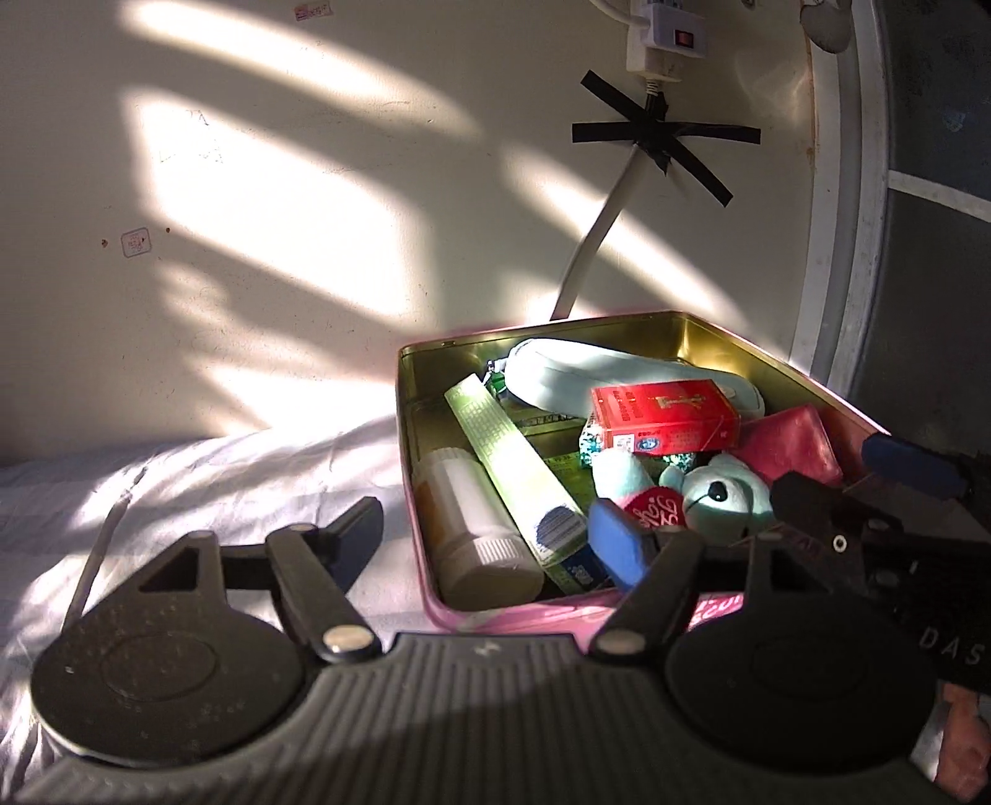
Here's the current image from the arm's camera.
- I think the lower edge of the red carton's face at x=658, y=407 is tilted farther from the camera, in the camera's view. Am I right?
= no
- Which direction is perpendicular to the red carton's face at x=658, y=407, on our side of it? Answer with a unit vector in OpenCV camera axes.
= x=-0.12, y=-0.86, z=-0.50
